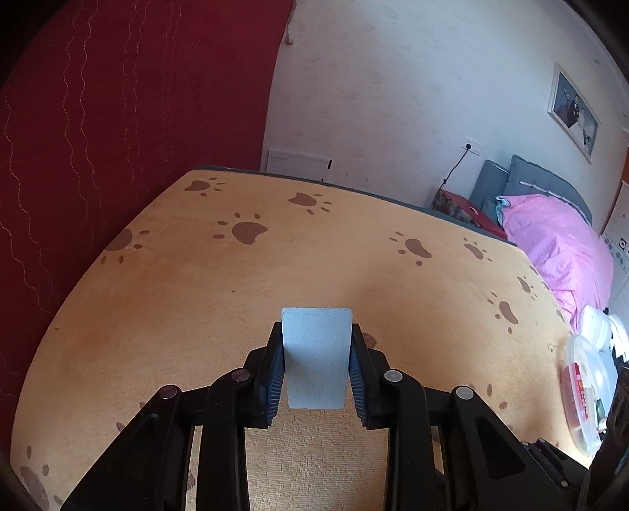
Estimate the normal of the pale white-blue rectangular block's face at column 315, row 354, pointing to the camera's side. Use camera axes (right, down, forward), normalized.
x=-0.02, y=0.17, z=-0.99
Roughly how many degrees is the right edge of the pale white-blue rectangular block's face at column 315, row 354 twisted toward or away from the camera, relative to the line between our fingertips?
2 degrees toward the camera.
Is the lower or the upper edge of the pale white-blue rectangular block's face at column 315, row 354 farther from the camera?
The lower edge.
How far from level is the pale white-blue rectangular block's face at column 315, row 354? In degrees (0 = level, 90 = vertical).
61 degrees.
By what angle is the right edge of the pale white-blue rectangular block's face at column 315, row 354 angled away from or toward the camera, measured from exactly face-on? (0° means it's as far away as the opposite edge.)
1 degree toward the camera.
